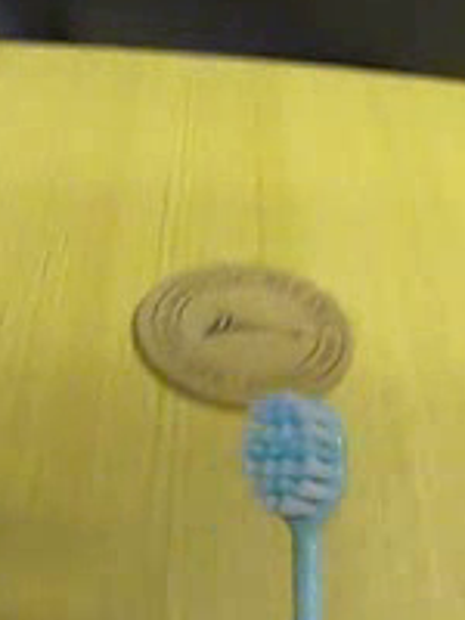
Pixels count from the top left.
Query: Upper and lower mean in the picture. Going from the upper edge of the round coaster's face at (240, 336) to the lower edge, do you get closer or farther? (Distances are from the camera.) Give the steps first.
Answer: Normal (right, down, forward): [0.12, -0.74, -0.66]
Result: closer
